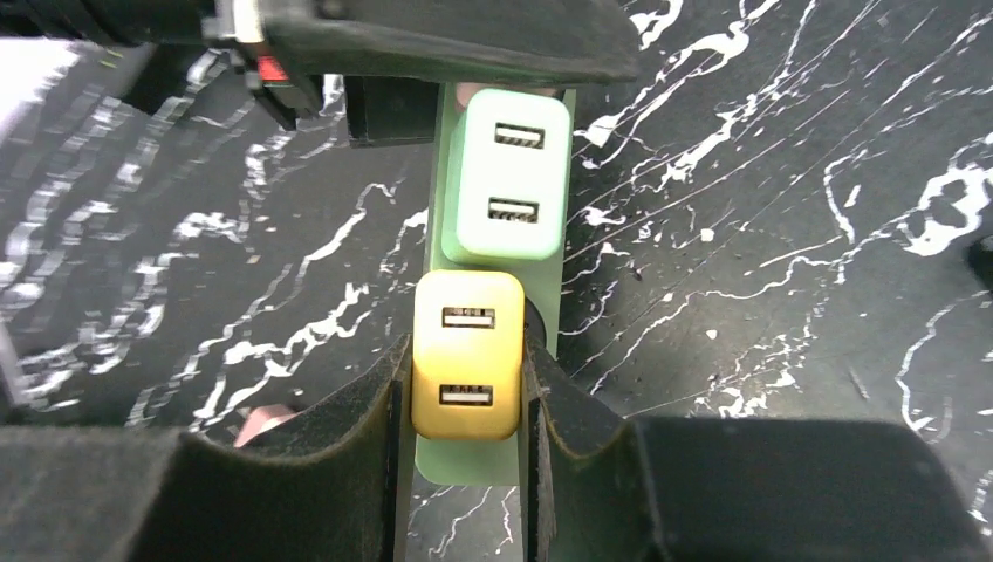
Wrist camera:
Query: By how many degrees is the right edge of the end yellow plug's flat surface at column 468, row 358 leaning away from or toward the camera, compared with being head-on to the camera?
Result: Away from the camera by 3°.
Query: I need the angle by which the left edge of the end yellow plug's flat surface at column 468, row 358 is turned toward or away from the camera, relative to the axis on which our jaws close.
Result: Toward the camera by 5°.
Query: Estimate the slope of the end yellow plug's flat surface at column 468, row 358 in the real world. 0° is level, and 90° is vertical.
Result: 26°.
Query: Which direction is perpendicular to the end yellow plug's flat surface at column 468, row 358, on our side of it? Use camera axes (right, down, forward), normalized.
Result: [0.10, -0.04, -0.99]
